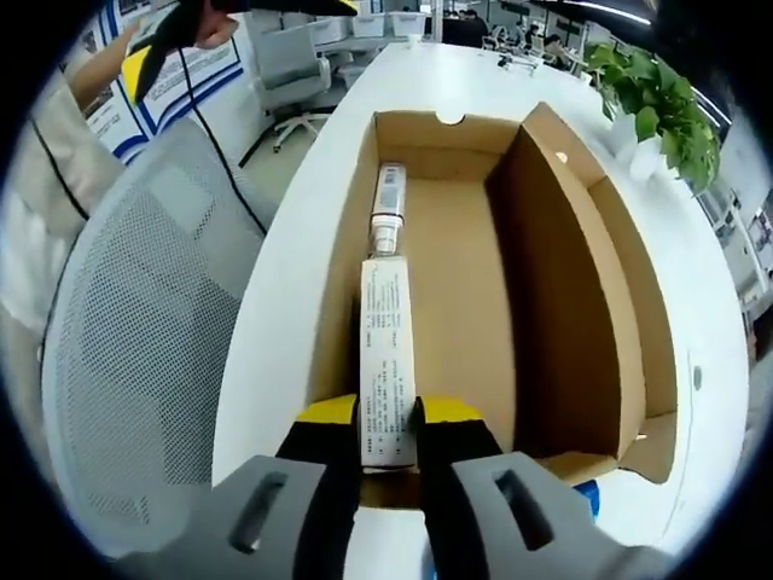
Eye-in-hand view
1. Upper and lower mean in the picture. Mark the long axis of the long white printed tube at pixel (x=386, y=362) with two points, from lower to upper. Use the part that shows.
(x=386, y=467) and (x=387, y=256)
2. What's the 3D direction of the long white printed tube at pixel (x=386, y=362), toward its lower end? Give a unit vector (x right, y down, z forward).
x=0.00, y=0.87, z=-0.50
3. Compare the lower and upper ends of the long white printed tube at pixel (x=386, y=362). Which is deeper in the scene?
Upper
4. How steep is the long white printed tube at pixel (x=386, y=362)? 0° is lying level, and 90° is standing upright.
3°
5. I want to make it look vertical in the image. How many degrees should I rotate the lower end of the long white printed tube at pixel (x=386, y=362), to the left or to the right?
0°
